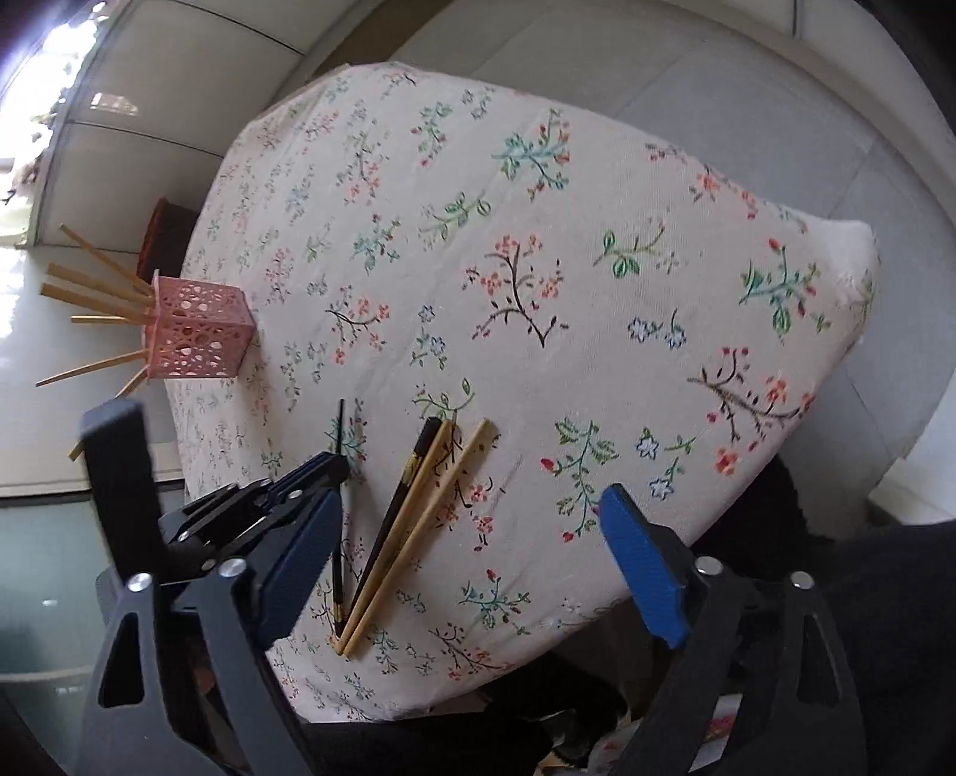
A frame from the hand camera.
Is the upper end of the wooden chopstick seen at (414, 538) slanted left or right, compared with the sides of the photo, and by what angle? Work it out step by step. Ends: upper (485, 418); lower (342, 655)
Result: right by 31°
